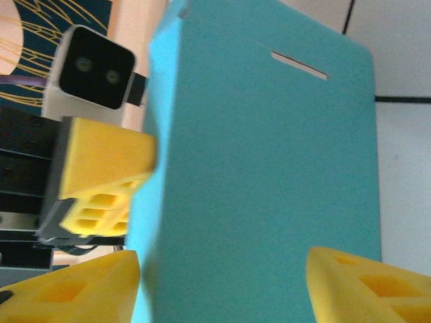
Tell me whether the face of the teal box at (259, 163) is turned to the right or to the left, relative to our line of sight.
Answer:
right
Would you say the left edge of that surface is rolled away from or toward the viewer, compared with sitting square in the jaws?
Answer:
toward
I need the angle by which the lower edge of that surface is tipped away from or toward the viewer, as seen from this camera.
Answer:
9 degrees toward
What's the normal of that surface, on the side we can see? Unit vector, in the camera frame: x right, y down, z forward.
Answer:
x=0.50, y=-0.13, z=-0.86
